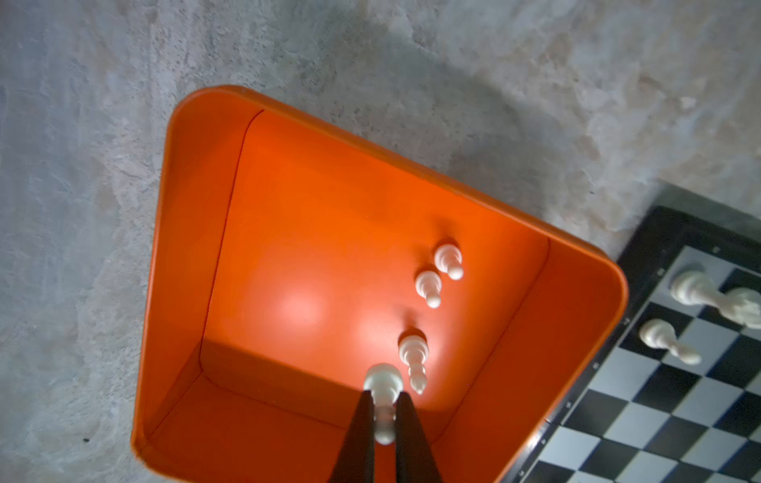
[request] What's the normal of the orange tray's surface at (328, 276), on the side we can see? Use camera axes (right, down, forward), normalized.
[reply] x=-0.01, y=0.30, z=-0.95
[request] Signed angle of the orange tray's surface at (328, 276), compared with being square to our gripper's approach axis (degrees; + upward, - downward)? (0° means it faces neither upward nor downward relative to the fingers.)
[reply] 8
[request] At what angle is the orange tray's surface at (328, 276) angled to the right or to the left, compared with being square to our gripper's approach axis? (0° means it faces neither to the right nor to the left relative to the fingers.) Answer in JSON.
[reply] {"direction": "left", "degrees": 1}
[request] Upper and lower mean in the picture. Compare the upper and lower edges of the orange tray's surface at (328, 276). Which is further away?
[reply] Lower
